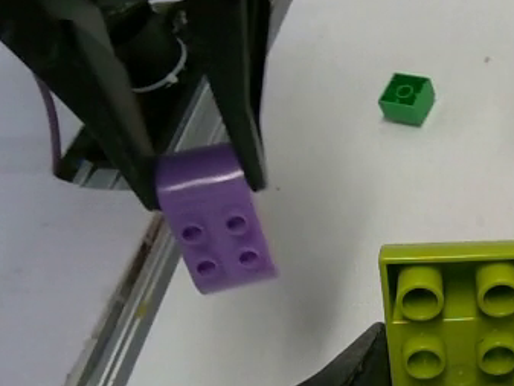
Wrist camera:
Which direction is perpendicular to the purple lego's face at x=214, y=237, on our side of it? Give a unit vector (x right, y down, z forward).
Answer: [0.03, 0.45, -0.89]
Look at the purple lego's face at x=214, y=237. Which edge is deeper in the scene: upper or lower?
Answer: Lower.
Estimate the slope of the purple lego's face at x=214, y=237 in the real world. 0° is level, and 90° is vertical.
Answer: 70 degrees.
